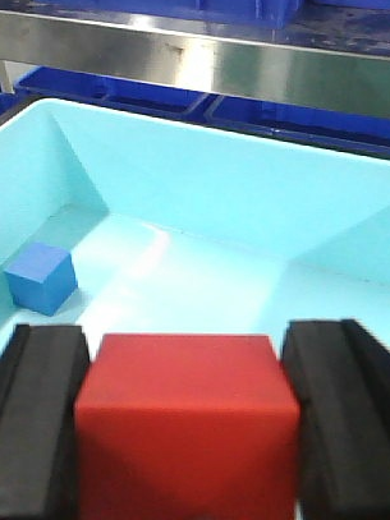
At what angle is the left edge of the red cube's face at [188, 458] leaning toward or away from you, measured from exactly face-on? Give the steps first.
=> Normal (right, down, forward): (0.05, 0.35, -0.93)
Result: Toward by 3 deg
